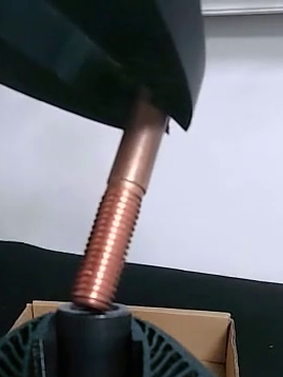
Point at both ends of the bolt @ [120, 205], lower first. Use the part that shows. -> [88, 309] and [153, 97]
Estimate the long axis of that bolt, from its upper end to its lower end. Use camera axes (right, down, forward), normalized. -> [-0.28, 0.93, -0.24]
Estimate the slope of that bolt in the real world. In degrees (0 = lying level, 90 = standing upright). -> 55 degrees.
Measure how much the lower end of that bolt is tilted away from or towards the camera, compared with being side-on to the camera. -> 12 degrees towards.
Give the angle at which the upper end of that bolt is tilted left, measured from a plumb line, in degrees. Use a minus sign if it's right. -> -21
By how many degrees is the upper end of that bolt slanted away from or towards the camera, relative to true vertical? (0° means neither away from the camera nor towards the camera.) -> 30 degrees away.
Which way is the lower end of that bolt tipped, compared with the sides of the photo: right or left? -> Left.
